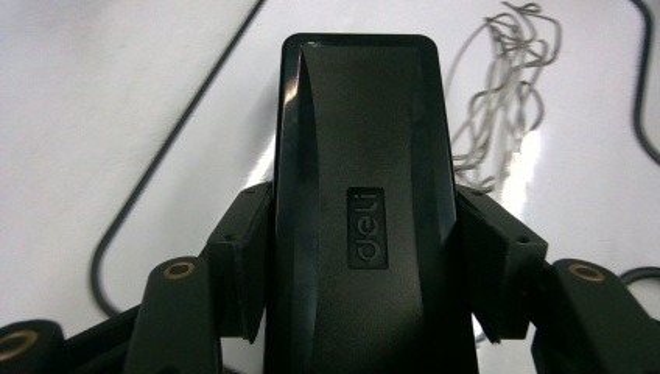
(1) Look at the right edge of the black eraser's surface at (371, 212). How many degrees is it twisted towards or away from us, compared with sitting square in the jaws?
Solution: 1° away.
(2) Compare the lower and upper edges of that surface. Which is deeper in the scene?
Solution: Upper.
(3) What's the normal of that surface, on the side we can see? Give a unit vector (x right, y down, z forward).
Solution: [0.02, -0.32, -0.95]
